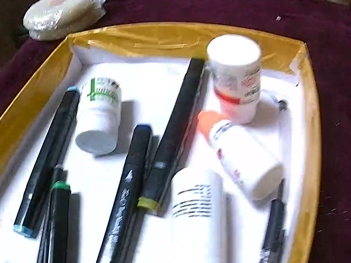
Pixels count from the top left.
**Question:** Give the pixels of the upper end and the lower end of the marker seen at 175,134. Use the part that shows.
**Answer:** 198,58 and 146,210

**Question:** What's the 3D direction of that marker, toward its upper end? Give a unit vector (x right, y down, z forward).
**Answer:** (0.28, -0.77, 0.57)

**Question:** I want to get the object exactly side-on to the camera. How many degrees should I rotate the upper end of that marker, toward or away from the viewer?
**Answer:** Turn it 38° toward the viewer

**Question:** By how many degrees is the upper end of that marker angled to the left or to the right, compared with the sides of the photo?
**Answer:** 19° to the right

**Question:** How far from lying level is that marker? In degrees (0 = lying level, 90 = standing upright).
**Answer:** 0°

